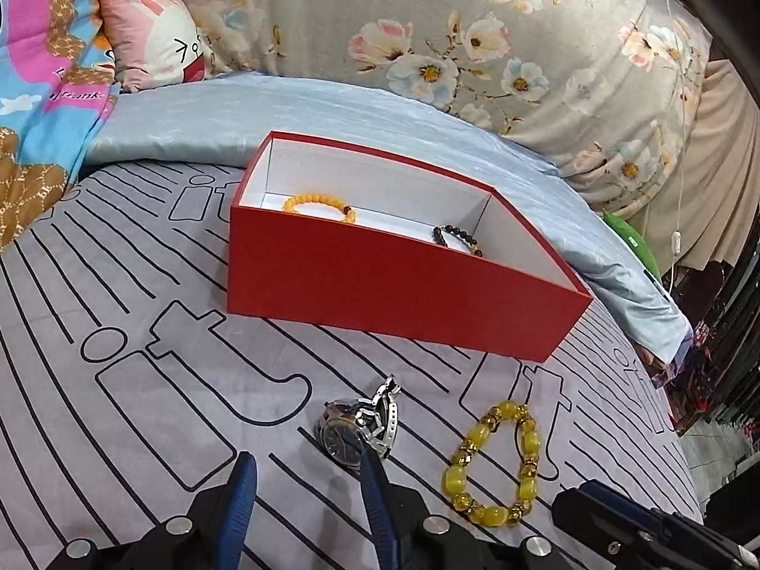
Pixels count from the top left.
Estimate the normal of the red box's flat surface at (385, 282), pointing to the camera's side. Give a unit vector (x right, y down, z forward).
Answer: x=0.13, y=0.62, z=-0.78
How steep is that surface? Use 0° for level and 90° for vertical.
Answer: 89°
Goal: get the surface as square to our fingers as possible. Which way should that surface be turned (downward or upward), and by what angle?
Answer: turn it up by 37°
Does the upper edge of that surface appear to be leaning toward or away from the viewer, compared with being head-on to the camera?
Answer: toward
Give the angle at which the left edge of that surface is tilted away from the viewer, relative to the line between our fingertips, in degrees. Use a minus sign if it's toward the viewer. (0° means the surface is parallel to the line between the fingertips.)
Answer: 1
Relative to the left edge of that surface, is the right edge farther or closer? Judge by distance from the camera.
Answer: farther
